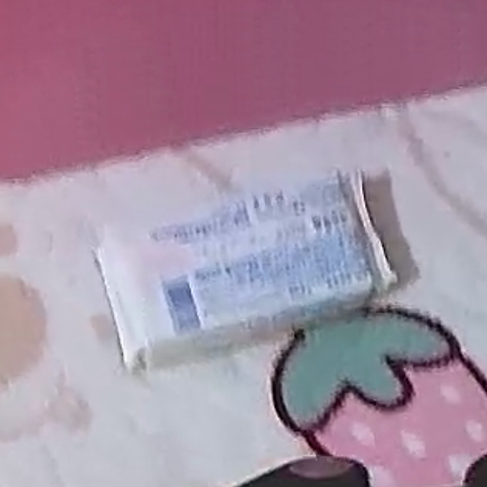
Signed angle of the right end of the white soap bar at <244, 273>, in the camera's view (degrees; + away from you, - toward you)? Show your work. Ends: right <381, 233>; left <109, 313>
Axis, left to right (right, down, forward): (0.96, -0.27, 0.07)
Result: 4
